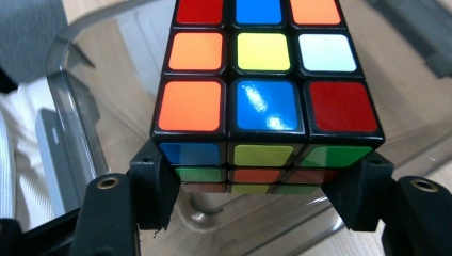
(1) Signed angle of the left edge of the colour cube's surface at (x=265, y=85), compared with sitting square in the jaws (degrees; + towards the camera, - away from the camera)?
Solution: -1
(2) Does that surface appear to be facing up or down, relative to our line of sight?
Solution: up
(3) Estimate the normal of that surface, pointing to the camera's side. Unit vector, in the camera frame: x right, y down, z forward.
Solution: [0.00, -0.39, -0.92]
